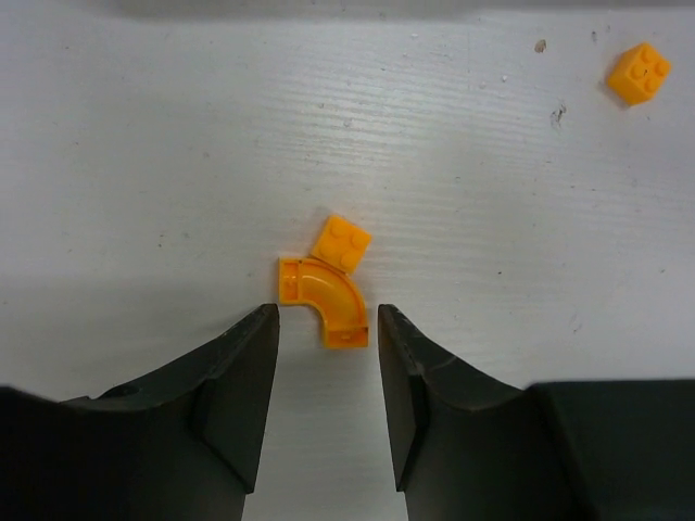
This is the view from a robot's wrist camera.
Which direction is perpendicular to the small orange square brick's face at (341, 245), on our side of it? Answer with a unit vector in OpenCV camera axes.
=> (0.10, 0.13, -0.99)
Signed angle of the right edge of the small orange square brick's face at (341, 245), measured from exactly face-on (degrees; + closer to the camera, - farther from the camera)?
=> -5
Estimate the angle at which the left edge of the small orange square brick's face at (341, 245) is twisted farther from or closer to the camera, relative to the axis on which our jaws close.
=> closer by 6 deg
